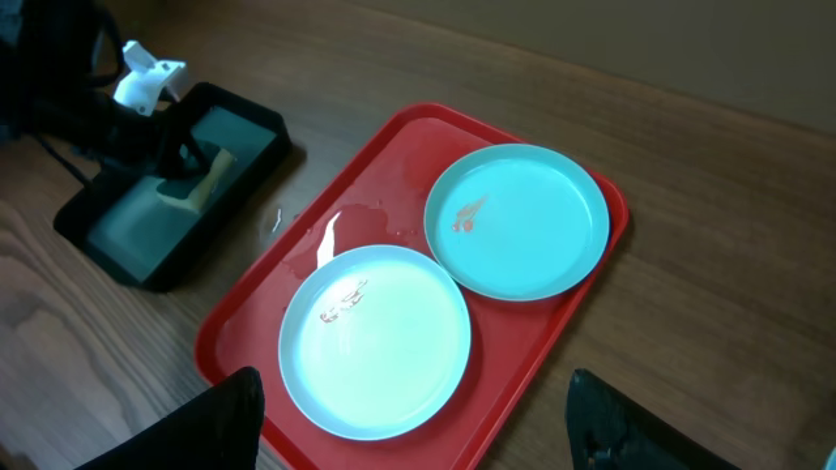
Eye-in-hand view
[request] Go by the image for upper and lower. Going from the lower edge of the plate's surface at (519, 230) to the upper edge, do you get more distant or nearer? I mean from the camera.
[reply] More distant.
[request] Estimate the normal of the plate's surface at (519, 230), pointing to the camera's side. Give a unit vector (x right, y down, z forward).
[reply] x=-0.15, y=-0.46, z=-0.88
